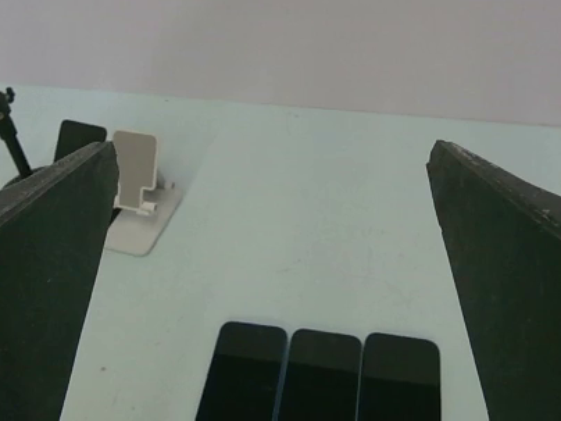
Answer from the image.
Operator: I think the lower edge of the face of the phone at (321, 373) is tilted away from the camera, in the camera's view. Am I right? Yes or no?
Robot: No.
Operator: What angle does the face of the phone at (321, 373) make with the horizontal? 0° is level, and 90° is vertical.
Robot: 0 degrees.
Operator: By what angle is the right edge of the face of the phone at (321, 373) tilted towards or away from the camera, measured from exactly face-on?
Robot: 1 degree towards.
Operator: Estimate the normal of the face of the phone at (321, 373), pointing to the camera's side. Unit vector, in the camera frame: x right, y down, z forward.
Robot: (-0.07, -0.67, -0.74)
